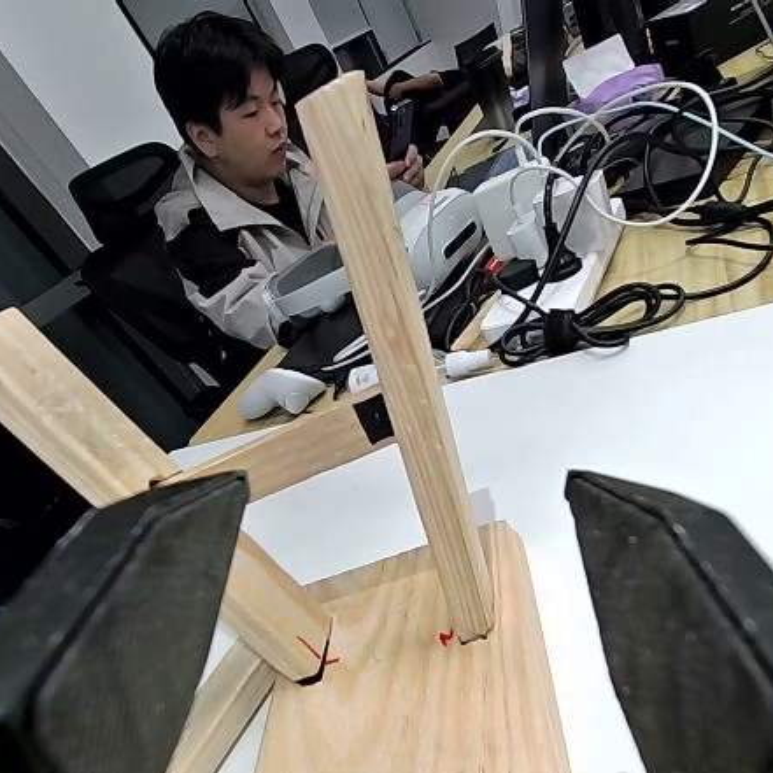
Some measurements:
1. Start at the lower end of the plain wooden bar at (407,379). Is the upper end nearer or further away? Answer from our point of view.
nearer
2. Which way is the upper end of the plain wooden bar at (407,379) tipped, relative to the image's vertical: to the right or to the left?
left
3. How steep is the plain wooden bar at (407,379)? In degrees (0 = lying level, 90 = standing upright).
75°
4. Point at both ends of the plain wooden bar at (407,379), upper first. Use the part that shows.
(325,81) and (479,638)
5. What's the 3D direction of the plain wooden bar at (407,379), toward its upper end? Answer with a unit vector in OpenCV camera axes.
x=-0.27, y=-0.91, z=-0.31
